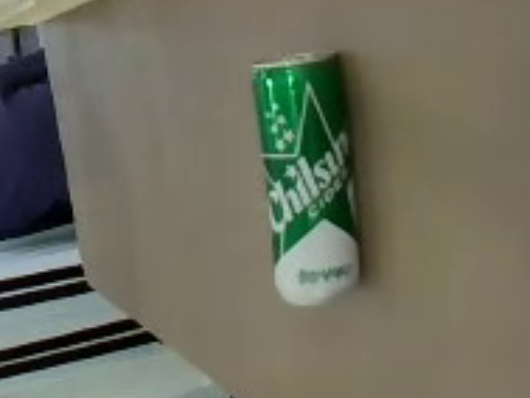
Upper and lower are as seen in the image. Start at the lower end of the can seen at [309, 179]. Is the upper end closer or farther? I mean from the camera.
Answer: closer
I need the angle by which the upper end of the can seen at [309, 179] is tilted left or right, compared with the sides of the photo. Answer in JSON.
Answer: {"direction": "left", "degrees": 5}
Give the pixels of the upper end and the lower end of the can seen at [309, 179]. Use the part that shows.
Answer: [295, 55] and [317, 304]
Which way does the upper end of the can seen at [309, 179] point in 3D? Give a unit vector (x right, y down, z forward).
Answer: x=-0.08, y=-0.98, z=-0.16
